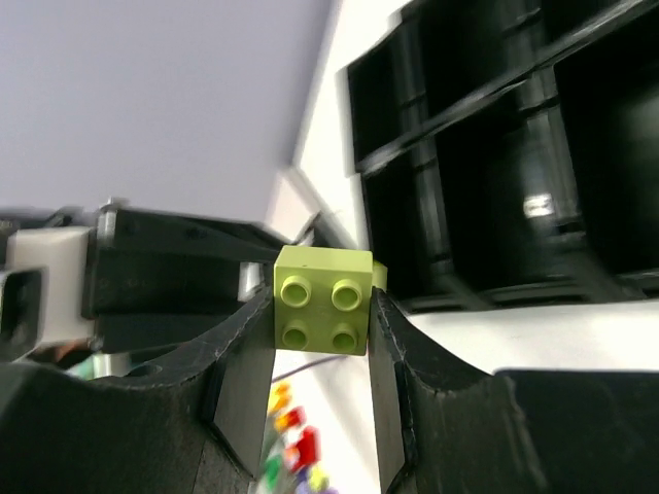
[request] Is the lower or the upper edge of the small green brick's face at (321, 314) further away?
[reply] the lower edge
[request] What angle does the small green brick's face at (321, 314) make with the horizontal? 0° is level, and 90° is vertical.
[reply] 59°
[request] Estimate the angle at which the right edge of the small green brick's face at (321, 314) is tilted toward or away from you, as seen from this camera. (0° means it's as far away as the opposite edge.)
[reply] 4° toward me
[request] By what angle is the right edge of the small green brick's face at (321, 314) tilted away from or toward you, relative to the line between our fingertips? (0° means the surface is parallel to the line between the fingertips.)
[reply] 1° toward me
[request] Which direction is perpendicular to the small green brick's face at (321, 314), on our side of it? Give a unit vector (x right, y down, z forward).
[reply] (-0.05, 0.22, -0.97)
